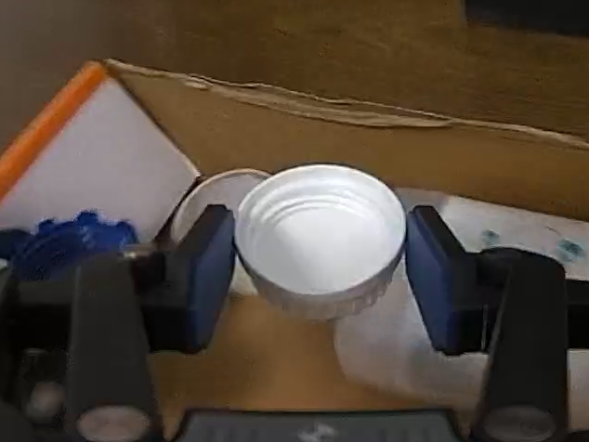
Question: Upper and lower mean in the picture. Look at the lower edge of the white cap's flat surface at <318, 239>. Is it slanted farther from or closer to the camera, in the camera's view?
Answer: closer

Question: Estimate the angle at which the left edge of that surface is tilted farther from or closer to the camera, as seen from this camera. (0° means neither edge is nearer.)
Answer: 3 degrees farther

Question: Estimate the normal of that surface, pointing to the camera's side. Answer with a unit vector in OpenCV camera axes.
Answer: (-0.07, -0.57, -0.82)

